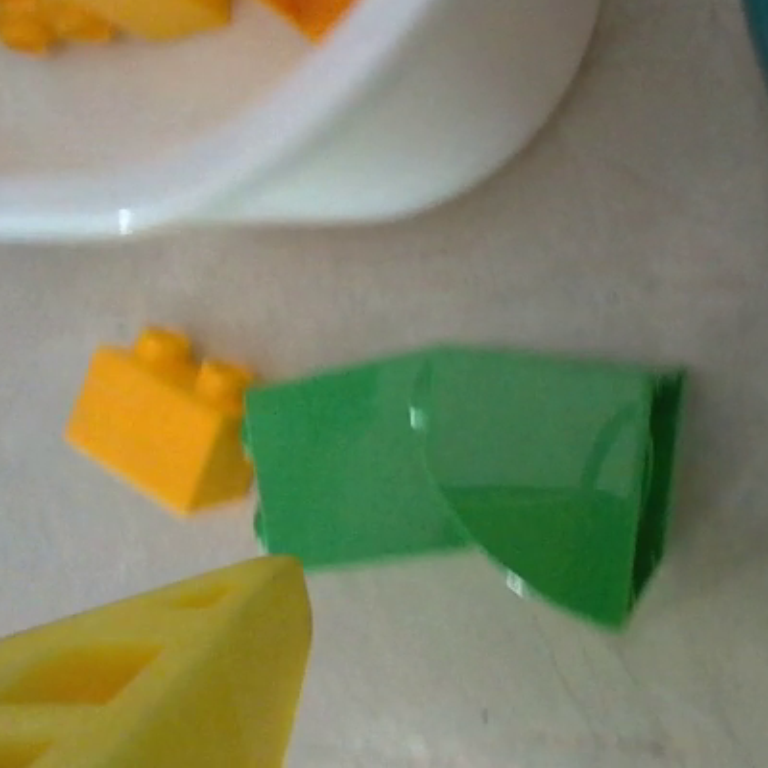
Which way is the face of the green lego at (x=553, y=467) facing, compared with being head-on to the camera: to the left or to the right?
Left.
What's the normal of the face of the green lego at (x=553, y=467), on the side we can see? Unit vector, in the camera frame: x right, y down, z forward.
(-0.51, 0.03, -0.86)
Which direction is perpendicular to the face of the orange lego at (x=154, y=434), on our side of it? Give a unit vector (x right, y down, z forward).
(-0.49, -0.03, -0.87)
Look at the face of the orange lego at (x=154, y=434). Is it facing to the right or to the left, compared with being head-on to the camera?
Left.
